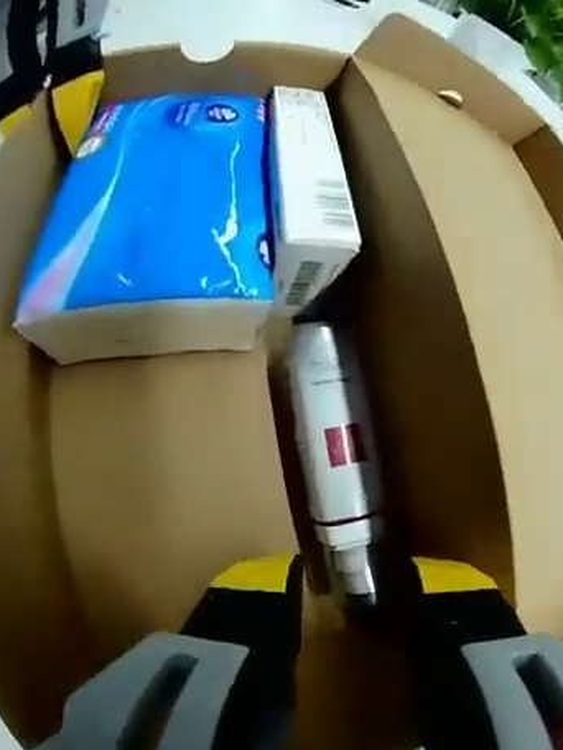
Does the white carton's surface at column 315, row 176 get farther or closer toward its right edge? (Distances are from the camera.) farther
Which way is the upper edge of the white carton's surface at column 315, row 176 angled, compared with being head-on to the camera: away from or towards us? away from us
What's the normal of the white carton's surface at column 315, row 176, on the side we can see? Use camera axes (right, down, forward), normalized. (0.12, -0.27, -0.96)
